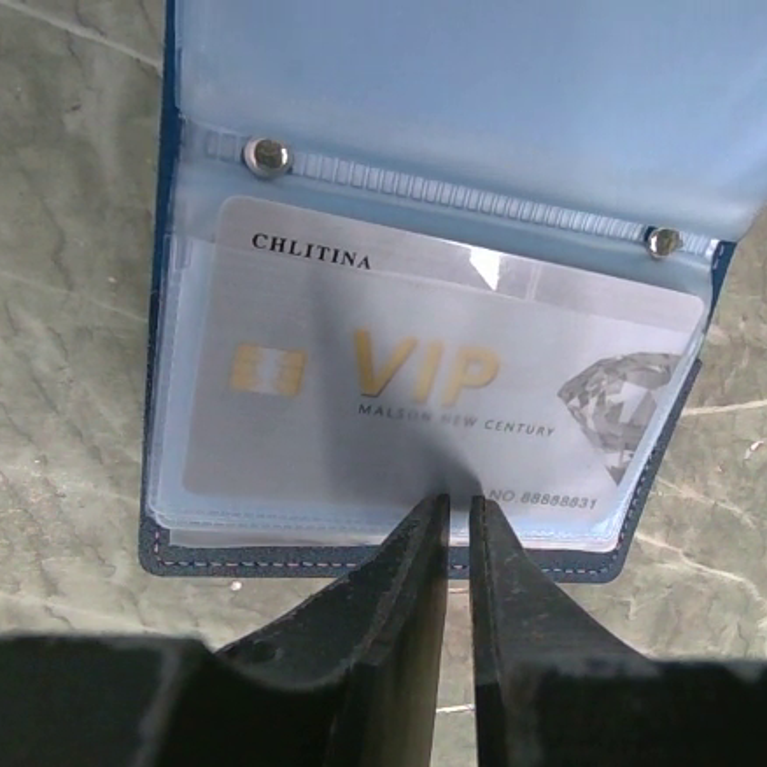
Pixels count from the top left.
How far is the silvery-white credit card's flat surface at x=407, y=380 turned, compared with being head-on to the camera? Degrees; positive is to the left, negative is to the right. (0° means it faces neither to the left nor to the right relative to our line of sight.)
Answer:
-11
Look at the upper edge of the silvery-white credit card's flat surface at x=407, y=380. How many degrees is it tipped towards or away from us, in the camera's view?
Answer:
towards us by 29°
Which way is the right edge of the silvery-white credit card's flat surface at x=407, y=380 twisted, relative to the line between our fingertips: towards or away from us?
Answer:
away from us
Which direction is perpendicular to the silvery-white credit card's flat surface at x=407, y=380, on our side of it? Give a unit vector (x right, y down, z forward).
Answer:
x=0.15, y=0.48, z=-0.87
